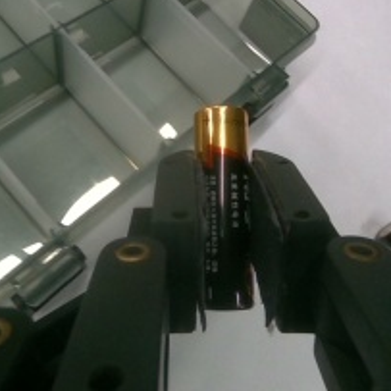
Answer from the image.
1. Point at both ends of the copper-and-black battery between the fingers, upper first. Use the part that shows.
(224, 106) and (228, 309)
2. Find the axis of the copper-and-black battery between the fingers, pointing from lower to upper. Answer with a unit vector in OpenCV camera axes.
x=0.00, y=-0.98, z=0.18
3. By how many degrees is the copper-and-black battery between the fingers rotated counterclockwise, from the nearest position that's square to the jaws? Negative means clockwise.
0
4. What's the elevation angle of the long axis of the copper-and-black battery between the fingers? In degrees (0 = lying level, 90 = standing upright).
6°
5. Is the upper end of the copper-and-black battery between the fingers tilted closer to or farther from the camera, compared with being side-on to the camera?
farther
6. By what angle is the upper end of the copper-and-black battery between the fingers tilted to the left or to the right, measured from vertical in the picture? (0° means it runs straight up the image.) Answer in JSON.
{"direction": "left", "degrees": 1}
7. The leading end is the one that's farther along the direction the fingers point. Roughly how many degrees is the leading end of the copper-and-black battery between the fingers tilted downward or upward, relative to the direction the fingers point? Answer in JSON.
{"direction": "up", "degrees": 57}
